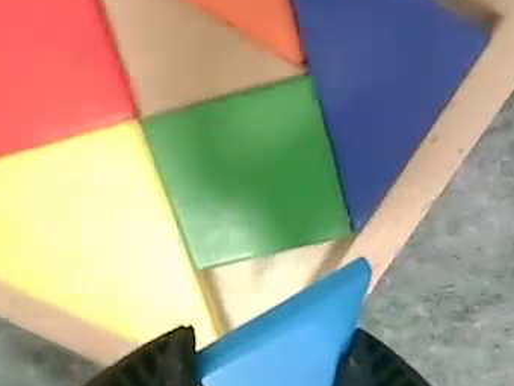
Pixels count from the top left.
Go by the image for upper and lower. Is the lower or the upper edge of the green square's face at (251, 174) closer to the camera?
Upper.

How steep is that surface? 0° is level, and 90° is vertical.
0 degrees.

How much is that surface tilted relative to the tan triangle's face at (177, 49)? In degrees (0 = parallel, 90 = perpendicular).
1 degree.

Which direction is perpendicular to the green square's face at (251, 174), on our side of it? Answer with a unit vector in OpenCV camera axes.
x=-0.07, y=0.36, z=-0.93

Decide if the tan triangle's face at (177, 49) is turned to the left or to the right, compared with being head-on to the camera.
Left.

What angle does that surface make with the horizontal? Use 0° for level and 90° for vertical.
1 degree.

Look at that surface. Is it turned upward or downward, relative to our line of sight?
Down.

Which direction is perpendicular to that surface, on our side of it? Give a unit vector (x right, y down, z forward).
x=-0.08, y=0.36, z=-0.93

